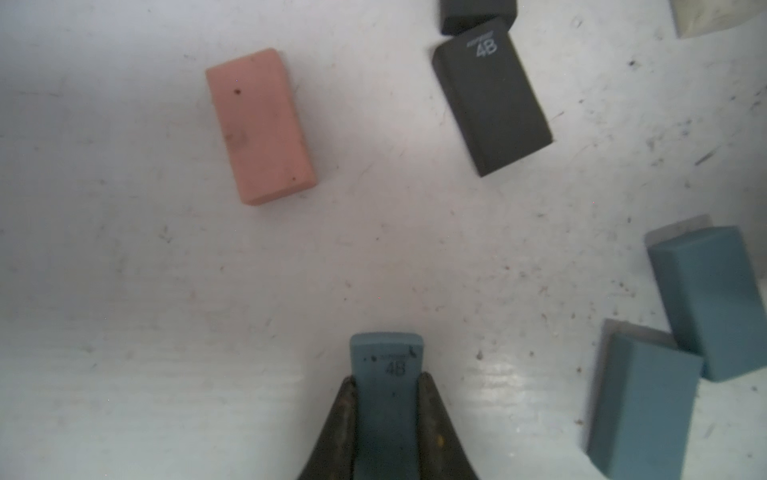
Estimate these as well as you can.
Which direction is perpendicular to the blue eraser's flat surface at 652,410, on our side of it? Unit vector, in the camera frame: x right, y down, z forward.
[0.05, 0.02, -1.00]
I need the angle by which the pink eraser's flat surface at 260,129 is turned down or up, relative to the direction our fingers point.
up by 28 degrees
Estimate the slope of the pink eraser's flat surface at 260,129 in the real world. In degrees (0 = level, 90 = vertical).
1 degree
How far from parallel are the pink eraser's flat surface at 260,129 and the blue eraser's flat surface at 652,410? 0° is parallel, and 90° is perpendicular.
3 degrees
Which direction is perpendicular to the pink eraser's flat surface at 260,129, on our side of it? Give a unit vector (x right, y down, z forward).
[-0.01, 0.00, -1.00]
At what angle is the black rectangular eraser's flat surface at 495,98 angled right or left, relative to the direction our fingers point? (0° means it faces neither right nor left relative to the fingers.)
left by 2 degrees
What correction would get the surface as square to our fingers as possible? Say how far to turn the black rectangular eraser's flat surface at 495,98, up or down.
turn it down by 27 degrees
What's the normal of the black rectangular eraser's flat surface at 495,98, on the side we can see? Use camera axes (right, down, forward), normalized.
[-0.03, 0.02, -1.00]
